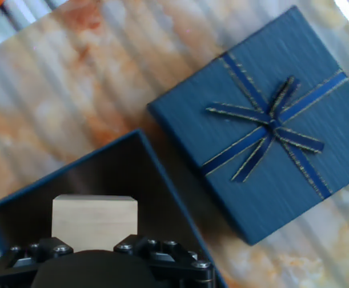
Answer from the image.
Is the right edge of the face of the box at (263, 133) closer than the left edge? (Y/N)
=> N
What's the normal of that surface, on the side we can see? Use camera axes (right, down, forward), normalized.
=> [0.16, 0.01, -0.99]
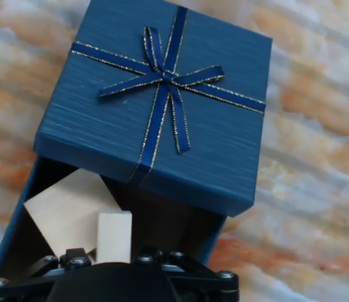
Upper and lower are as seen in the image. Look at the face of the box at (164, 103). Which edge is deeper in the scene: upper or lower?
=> upper
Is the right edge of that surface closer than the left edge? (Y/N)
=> N
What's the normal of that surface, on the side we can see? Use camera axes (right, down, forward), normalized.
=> [0.31, -0.37, -0.88]
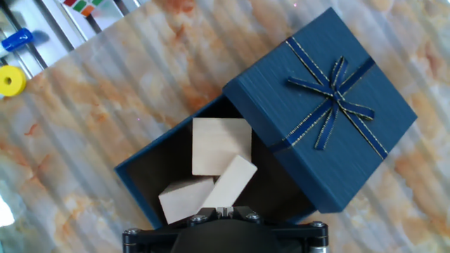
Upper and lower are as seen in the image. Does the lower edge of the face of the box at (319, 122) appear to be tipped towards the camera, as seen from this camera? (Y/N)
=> Y
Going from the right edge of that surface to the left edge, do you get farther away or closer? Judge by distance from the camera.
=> closer
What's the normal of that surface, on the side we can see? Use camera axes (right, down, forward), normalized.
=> [0.30, -0.25, -0.92]
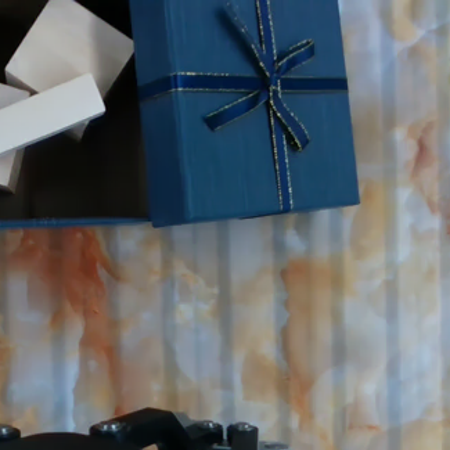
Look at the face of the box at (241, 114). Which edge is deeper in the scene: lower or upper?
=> upper
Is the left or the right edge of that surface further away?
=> right
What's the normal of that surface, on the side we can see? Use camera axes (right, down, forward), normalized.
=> [0.67, -0.07, -0.74]
